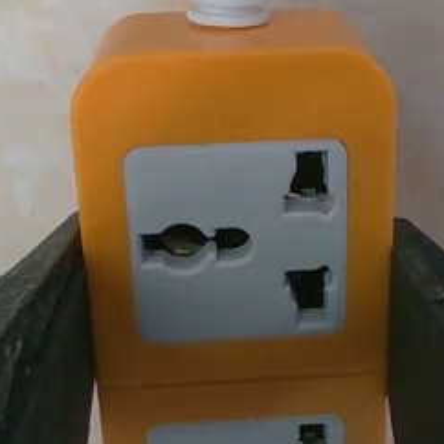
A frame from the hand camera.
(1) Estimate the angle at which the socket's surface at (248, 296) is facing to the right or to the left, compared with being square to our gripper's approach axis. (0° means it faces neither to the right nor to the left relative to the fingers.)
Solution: right by 4°
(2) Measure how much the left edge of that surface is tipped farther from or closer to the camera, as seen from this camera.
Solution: closer by 3°
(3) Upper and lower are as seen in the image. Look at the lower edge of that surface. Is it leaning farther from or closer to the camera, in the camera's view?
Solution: farther
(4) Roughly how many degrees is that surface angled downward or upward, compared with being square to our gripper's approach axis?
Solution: up by 35°
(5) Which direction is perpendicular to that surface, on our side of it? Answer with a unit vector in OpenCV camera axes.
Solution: [0.01, 0.38, -0.93]
